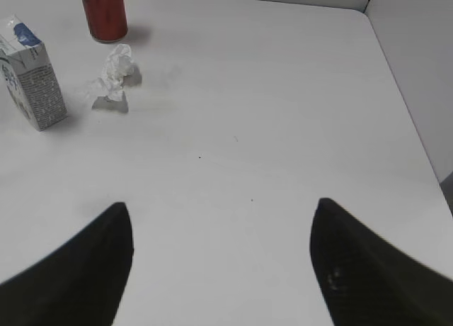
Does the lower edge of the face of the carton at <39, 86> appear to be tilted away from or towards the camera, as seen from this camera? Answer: away
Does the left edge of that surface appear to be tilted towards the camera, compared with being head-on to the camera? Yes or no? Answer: yes
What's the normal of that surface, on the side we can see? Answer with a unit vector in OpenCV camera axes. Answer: (0.74, 0.56, -0.37)
